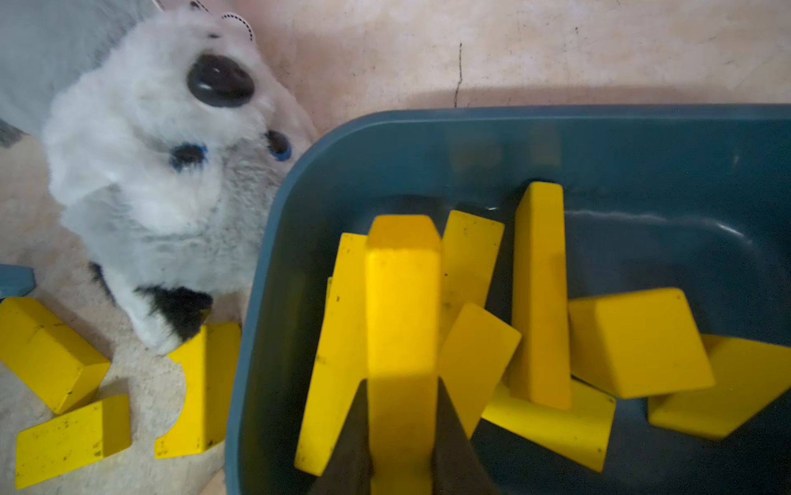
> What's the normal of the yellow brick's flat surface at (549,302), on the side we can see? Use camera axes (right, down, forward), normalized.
x=-0.12, y=-0.40, z=-0.91
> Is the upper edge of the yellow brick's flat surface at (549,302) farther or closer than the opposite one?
farther
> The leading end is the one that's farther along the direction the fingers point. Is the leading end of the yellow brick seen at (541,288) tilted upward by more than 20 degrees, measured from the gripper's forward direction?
yes
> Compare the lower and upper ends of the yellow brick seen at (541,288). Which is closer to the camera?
the lower end
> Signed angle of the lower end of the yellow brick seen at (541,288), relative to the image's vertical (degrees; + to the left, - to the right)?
-1
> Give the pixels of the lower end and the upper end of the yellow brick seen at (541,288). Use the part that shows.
(542,405) and (539,181)
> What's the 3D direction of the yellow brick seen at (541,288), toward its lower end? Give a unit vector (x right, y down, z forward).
x=-0.19, y=0.90, z=-0.39
